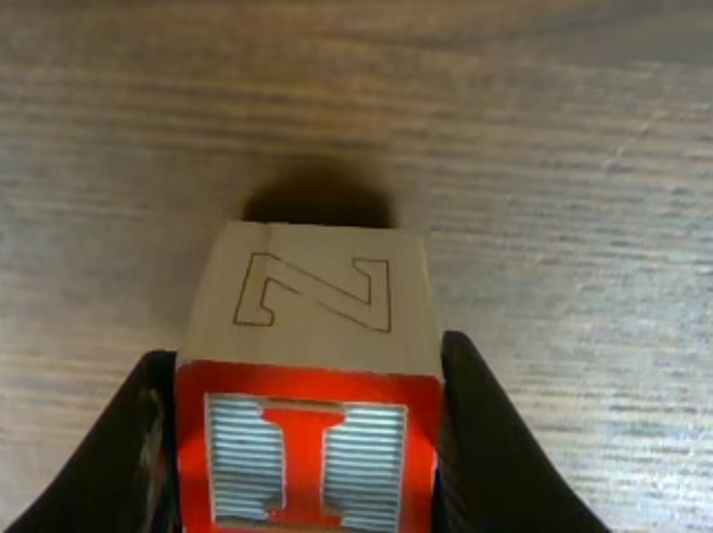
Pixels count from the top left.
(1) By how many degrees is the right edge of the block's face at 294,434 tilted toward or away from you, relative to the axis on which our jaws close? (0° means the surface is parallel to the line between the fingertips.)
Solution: 3 degrees toward me.
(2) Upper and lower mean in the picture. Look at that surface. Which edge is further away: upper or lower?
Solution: The lower edge.
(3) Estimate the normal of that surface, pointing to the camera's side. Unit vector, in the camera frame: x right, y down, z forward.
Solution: [0.02, 0.51, -0.86]
